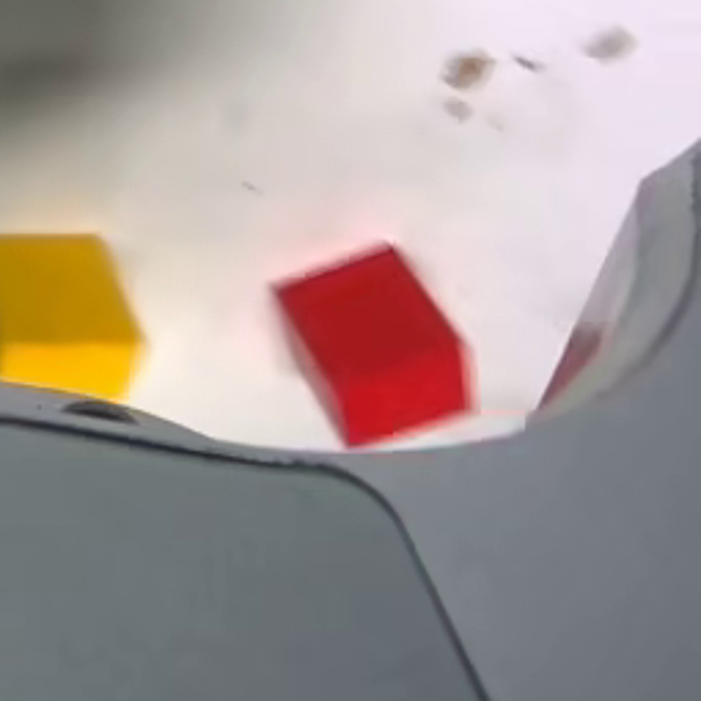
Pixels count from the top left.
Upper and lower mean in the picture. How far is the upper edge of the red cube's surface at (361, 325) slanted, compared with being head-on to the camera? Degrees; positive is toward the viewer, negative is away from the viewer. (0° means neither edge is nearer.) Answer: -28
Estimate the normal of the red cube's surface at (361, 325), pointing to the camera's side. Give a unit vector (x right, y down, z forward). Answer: x=-0.06, y=-0.46, z=-0.89
